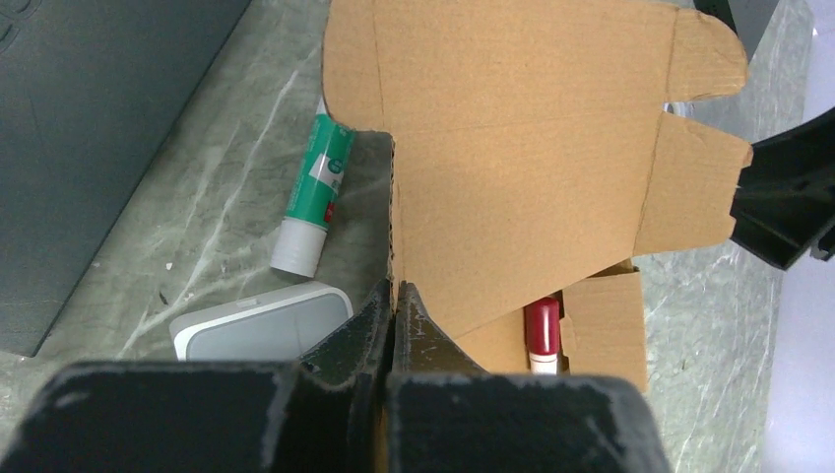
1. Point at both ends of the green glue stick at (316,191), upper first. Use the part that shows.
(341,107) and (291,274)
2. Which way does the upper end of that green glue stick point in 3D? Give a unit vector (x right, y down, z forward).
x=0.26, y=-0.96, z=0.11
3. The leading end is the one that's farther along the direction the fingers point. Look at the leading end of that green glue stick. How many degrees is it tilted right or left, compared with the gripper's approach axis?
Right by 17 degrees
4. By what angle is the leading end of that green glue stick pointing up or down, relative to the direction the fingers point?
Up by 33 degrees
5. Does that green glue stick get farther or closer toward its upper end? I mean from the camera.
Farther
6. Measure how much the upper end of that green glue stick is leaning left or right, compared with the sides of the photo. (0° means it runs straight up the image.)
Right by 17 degrees
